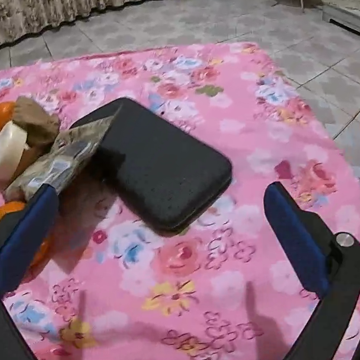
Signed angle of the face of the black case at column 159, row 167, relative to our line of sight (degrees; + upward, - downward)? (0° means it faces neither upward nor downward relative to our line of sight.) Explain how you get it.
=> Normal (right, down, forward): [-0.06, -0.59, -0.80]
Result: 39
